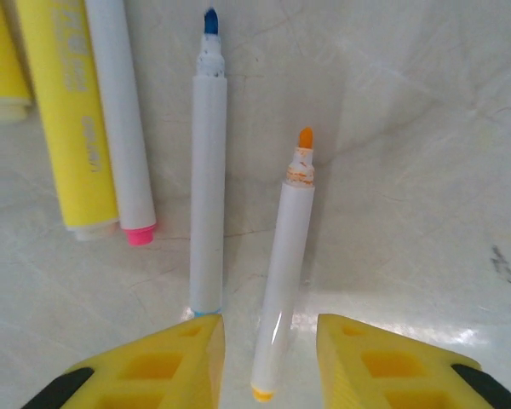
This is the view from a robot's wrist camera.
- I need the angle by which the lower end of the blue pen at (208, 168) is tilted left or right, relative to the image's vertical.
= 1° left
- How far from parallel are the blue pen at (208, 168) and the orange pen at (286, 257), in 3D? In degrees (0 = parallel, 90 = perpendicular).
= 5°
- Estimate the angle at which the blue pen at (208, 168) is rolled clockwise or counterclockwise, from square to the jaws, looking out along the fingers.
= 4° clockwise
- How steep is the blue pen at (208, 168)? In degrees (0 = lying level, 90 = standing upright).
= 3°
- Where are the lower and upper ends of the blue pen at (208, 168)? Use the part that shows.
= (205, 315) and (212, 8)
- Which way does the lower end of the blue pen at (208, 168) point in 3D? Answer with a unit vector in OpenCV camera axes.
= (-0.05, 0.98, 0.21)
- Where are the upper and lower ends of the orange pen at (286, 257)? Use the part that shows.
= (309, 128) and (261, 401)
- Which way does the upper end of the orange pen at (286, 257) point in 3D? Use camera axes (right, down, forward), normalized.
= (0.14, -0.96, -0.25)
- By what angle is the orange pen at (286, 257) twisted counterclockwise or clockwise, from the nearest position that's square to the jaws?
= 9° clockwise
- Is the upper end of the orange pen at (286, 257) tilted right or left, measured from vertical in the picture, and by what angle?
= 10° right
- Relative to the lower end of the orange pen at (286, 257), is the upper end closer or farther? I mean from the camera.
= closer
